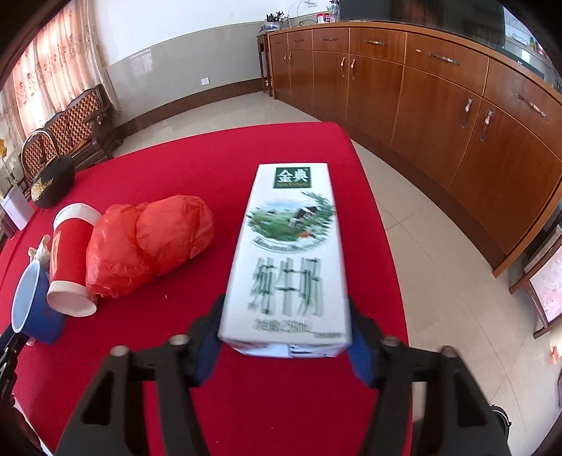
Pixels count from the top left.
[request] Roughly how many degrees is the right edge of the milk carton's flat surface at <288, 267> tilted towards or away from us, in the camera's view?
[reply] Towards by 2°
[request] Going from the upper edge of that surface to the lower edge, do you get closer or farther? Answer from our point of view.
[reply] Closer
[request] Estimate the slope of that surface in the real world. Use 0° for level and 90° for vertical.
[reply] 1°
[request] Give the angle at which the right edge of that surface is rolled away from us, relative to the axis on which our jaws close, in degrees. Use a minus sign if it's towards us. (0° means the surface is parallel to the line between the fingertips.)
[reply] -3
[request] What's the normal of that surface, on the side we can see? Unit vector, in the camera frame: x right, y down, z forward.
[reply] (-0.06, -0.66, -0.75)
